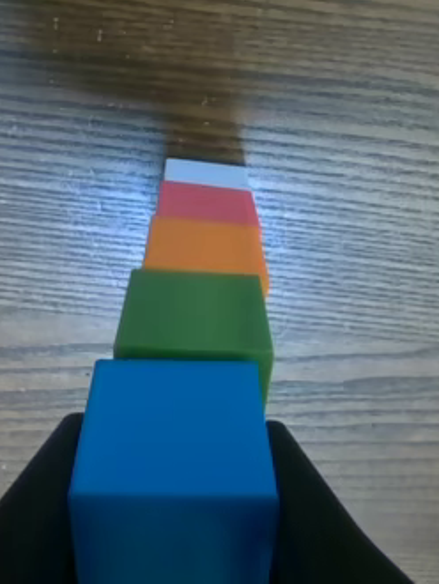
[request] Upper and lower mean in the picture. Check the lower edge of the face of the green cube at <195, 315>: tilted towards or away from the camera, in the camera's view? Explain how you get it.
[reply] Normal (right, down, forward): [0.08, -0.81, -0.58]
Result: towards
